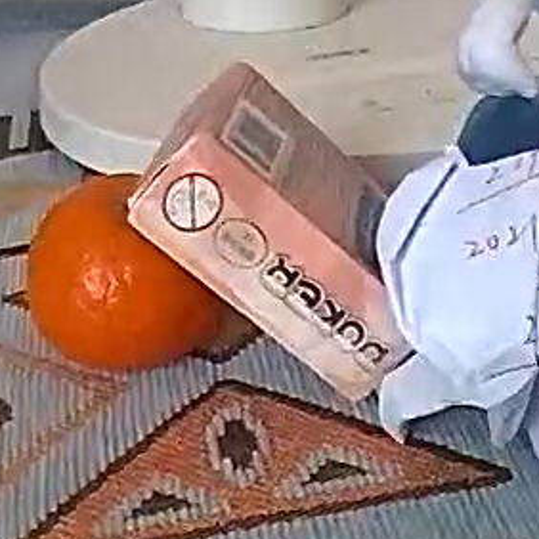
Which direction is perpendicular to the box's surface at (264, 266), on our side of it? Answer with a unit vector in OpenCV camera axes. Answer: (0.16, 0.16, -0.97)
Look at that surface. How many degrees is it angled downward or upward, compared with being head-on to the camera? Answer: downward by 9 degrees
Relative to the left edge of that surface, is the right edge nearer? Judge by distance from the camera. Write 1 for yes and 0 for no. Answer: 0
